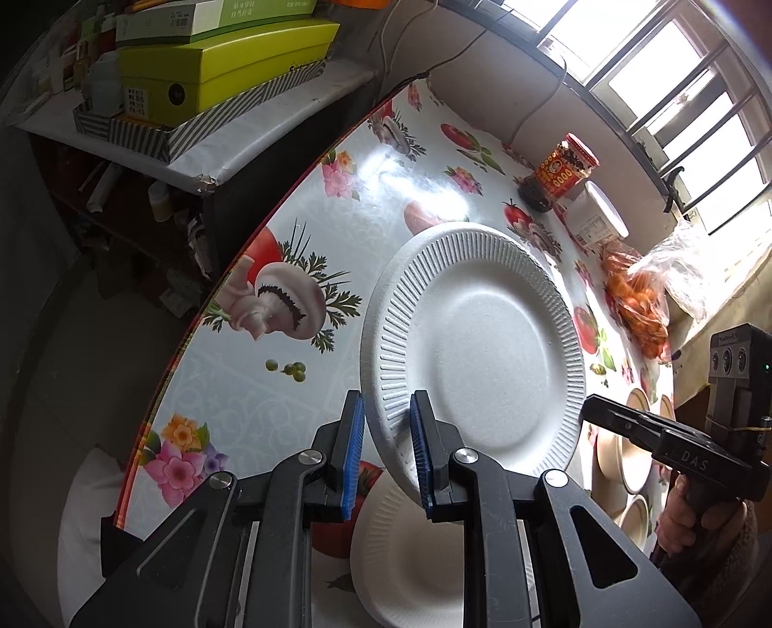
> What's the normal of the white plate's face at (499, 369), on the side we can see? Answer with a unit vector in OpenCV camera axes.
(0.41, -0.28, -0.87)
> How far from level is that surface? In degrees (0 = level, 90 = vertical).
8°
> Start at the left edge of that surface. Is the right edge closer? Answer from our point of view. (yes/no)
no
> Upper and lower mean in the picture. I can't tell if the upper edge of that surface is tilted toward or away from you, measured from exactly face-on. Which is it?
away from me
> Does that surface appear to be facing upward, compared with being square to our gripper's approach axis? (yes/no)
yes
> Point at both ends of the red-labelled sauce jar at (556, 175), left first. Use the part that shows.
(526, 204) and (586, 146)
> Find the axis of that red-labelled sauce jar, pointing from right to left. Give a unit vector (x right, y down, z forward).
(-0.40, 0.42, 0.82)
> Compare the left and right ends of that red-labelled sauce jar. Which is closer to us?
the right end
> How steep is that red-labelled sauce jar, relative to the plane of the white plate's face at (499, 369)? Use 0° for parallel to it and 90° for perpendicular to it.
81°
